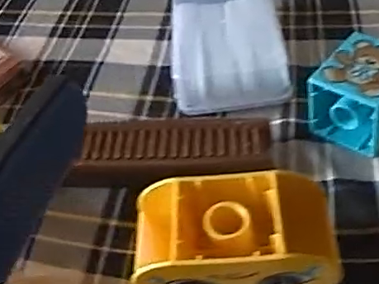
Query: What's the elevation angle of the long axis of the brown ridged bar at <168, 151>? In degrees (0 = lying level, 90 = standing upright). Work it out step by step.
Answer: Ends: left <62, 157>; right <274, 140>
Axis, right to left (right, down, forward): (-0.98, 0.11, 0.17)
Up: (-0.17, -0.63, -0.76)
Result: 2 degrees.
